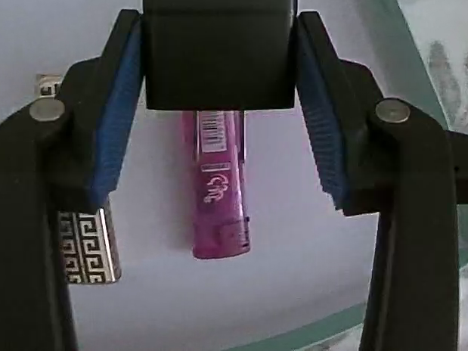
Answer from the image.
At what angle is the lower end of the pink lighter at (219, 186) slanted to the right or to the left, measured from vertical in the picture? to the right by 1 deg
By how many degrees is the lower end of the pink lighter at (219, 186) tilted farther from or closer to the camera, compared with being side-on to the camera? farther from the camera by 14 deg
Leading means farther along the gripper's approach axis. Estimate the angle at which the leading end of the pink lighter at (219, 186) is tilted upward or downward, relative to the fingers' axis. upward by 53 deg
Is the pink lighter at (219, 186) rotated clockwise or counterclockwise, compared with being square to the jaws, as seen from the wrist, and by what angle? counterclockwise by 1 deg
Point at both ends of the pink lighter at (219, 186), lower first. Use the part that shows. (220, 259) and (218, 111)
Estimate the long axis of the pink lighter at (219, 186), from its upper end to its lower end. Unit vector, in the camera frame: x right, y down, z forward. x=0.02, y=0.98, z=0.21
